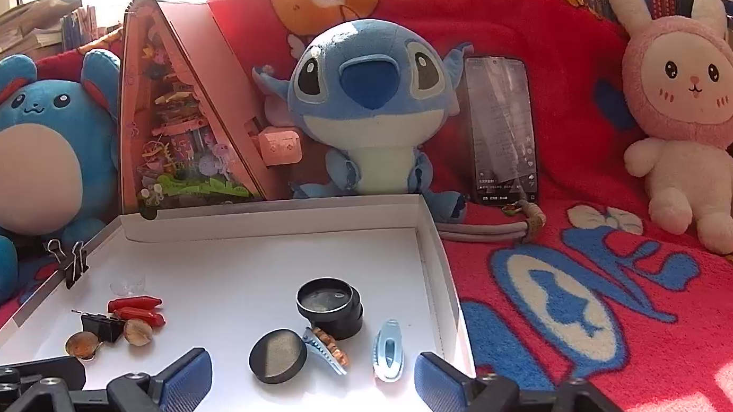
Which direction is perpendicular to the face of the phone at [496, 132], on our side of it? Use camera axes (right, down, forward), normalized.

x=0.00, y=0.04, z=-1.00

